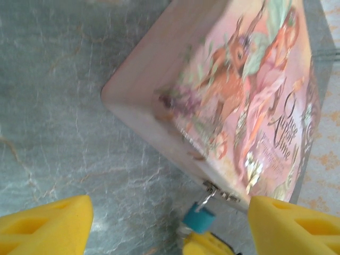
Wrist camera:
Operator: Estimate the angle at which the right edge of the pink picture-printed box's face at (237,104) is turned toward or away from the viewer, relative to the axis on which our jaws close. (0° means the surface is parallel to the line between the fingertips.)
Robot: away from the viewer by 42°
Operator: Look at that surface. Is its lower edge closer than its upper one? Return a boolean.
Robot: false
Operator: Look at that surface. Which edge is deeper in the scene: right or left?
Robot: the right edge
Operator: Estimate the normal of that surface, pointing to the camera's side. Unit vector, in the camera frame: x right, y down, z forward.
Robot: (0.66, 0.17, -0.73)
